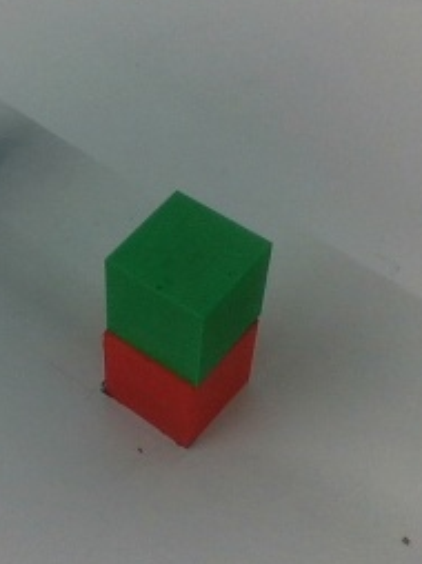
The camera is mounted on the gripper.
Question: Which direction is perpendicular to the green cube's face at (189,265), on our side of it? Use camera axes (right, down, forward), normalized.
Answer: [0.05, -0.57, -0.82]

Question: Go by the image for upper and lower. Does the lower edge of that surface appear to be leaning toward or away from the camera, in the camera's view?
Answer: toward

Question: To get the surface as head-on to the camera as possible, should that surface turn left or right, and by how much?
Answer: turn it 2 deg left

